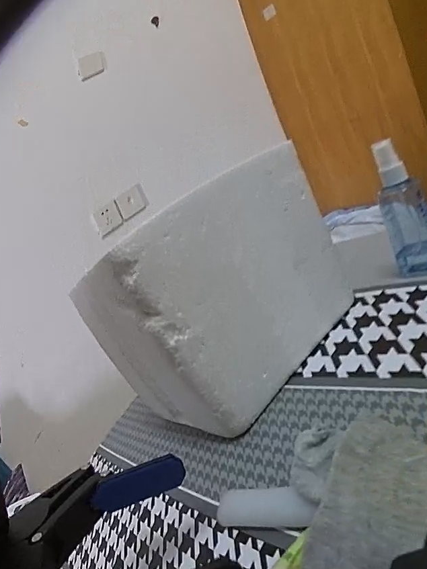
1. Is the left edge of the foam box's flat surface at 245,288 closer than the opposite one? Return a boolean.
true
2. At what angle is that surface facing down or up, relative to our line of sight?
6 degrees up
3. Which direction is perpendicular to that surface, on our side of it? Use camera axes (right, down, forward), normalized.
x=0.49, y=-0.11, z=-0.87
